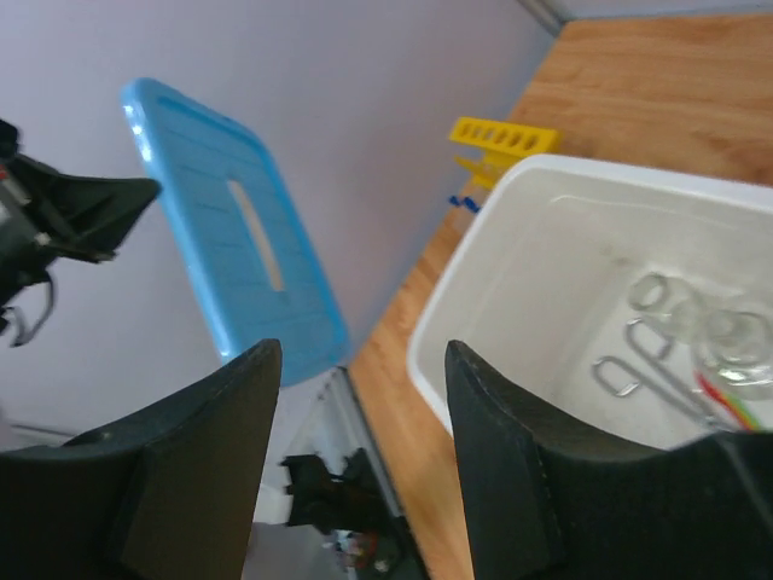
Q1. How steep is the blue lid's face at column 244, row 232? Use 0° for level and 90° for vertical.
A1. 73°

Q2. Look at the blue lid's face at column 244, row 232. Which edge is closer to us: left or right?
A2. The left edge

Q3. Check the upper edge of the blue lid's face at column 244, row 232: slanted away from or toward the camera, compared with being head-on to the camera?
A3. Away

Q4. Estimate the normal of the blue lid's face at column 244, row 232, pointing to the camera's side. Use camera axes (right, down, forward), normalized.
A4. [0.81, -0.48, -0.35]

